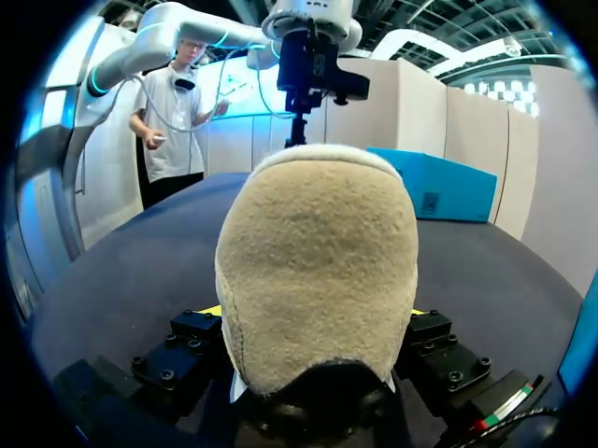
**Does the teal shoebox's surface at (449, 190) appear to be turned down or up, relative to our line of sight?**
Down

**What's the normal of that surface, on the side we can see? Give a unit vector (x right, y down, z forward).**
[0.00, 0.39, -0.92]

